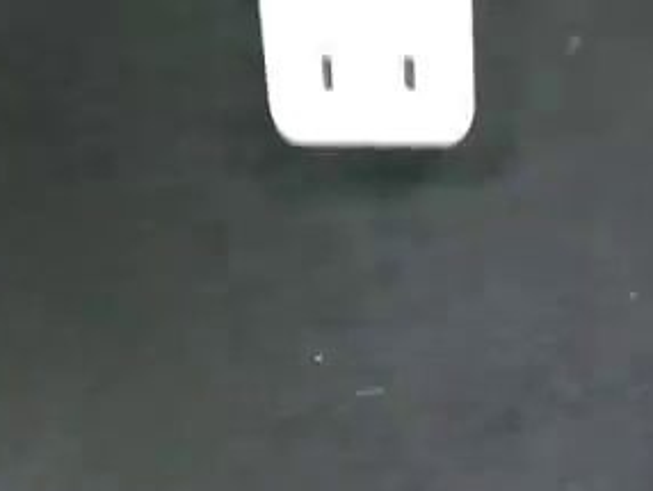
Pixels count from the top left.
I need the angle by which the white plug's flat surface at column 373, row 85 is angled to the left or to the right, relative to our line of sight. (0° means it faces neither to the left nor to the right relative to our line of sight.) left by 7 degrees
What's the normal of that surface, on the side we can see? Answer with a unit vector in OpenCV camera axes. x=-0.16, y=0.18, z=-0.97
